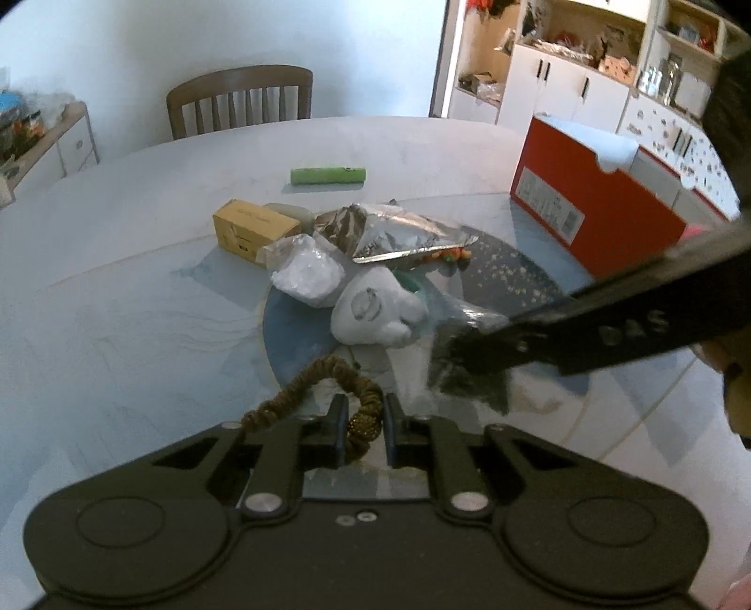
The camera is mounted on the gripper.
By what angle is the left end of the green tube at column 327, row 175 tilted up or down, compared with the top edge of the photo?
0 deg
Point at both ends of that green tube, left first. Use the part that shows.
column 290, row 176 and column 365, row 176
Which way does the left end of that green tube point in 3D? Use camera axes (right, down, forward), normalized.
x=-0.97, y=0.05, z=-0.23
